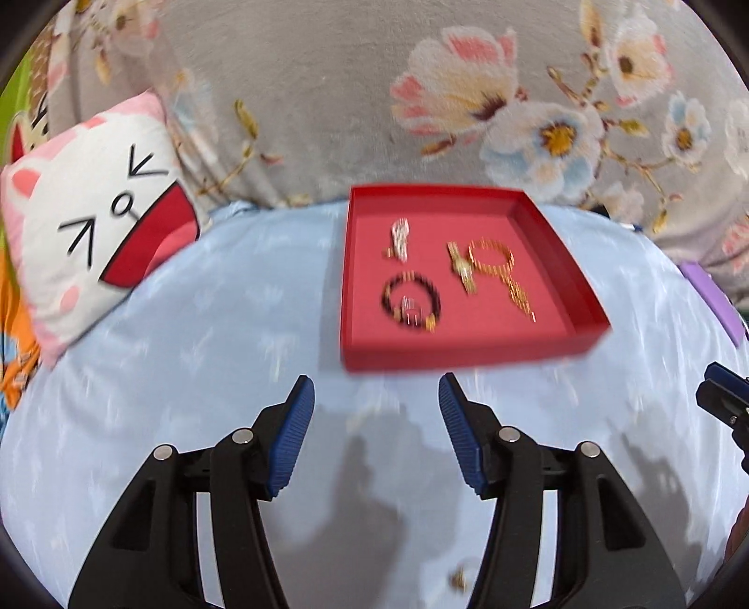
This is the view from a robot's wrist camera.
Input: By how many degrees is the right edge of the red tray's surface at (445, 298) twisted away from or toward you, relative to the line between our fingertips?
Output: 2 deg toward
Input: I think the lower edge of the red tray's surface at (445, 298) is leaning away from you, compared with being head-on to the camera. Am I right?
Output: no
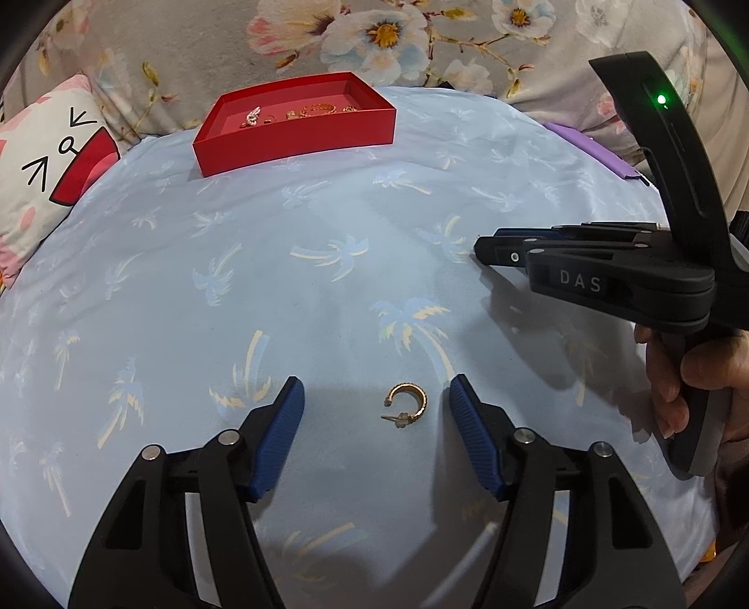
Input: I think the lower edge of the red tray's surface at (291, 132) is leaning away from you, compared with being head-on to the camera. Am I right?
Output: yes
